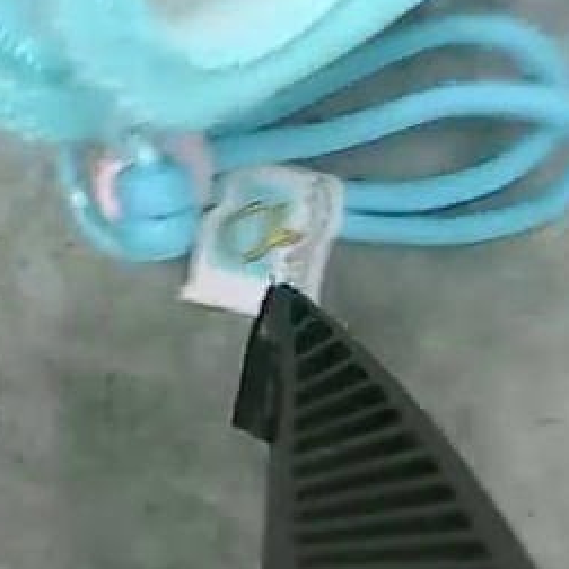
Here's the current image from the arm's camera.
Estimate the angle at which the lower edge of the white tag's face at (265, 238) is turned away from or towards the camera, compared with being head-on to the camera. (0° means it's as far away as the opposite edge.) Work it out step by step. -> Normal (right, down, forward): (0.39, 0.11, -0.91)
Result: Away from the camera by 4 deg.
